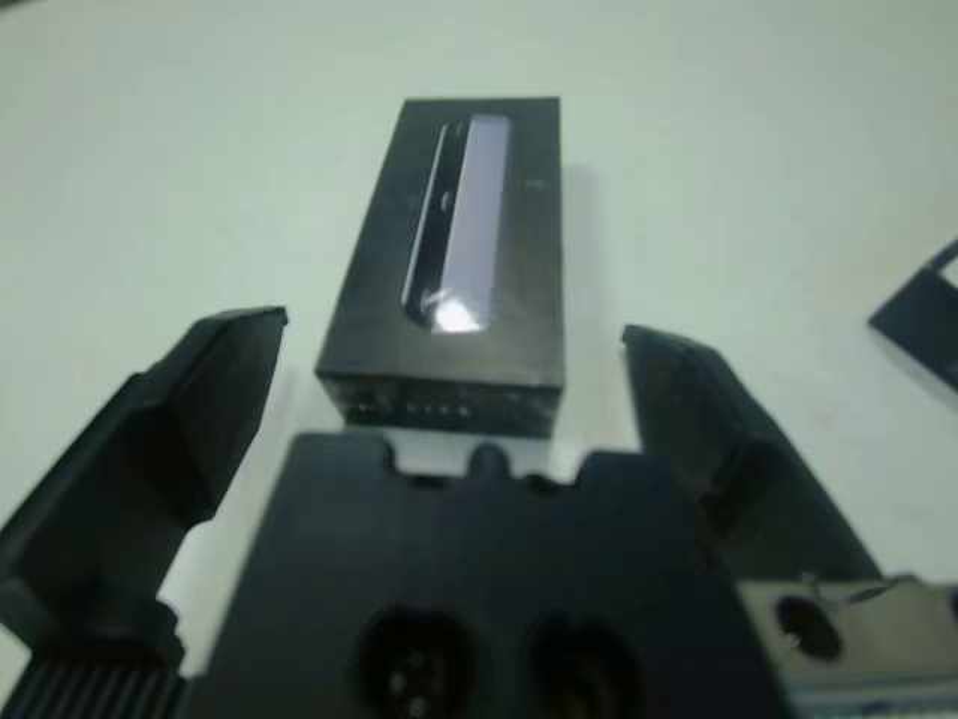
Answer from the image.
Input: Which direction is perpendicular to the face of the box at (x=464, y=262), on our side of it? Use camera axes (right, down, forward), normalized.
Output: [-0.02, -0.53, -0.85]
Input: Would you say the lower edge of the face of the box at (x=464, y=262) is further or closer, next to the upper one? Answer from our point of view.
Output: closer
